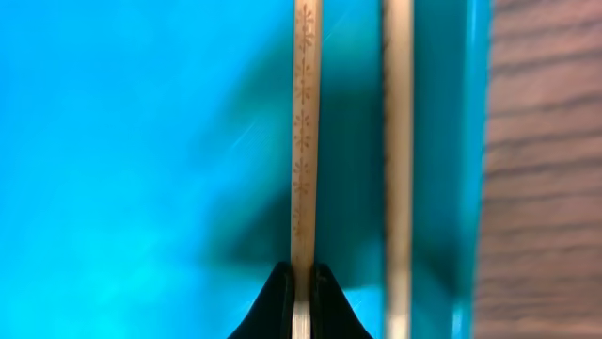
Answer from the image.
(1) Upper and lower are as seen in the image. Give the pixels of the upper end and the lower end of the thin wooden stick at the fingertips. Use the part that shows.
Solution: (308,0) and (300,338)
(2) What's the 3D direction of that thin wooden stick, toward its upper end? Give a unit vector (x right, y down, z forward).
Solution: x=0.02, y=-0.98, z=-0.18
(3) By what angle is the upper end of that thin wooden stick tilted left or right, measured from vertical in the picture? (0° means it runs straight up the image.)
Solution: Right by 1°
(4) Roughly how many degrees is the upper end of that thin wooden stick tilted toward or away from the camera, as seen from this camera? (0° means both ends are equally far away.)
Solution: Toward the camera by 14°
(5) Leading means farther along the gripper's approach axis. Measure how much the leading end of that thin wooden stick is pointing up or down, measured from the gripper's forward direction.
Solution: Up by 75°
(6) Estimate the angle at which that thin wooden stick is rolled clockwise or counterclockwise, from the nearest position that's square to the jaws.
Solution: Clockwise by 1°
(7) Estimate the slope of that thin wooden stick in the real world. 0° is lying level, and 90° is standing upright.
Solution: 2°
